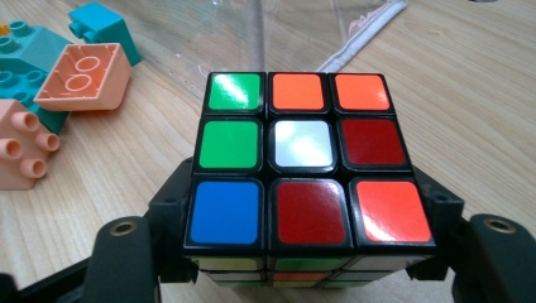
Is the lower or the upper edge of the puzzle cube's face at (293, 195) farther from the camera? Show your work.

Normal (right, down, forward): (-0.03, -0.55, -0.84)
Result: the upper edge

